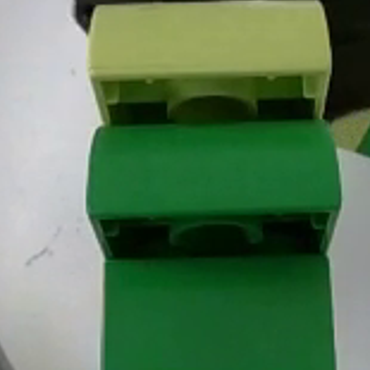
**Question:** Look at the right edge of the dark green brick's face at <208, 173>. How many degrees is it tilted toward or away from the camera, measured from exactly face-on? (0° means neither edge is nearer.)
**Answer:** 3 deg toward

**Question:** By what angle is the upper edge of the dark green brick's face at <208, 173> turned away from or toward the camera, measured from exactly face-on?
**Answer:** 31 deg away

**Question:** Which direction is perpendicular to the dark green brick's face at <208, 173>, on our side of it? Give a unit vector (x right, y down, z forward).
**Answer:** x=-0.07, y=-0.50, z=-0.86

